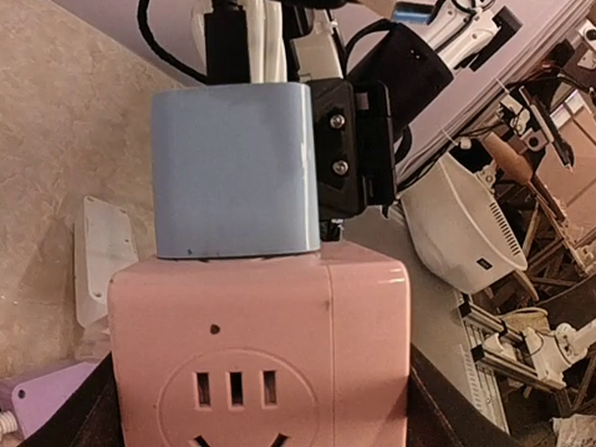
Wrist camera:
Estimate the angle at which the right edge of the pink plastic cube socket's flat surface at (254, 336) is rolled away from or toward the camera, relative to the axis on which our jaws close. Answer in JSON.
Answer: {"direction": "away", "degrees": 2}
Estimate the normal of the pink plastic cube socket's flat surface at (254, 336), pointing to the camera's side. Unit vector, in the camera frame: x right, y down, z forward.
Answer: (0.12, 0.01, -0.99)
